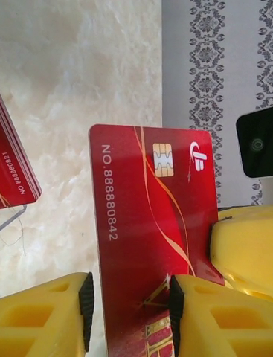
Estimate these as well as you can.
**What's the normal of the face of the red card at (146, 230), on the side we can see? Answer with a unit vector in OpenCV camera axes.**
x=0.65, y=-0.01, z=-0.76

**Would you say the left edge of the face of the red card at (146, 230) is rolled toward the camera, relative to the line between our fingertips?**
yep

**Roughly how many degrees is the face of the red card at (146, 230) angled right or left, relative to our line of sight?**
43 deg right

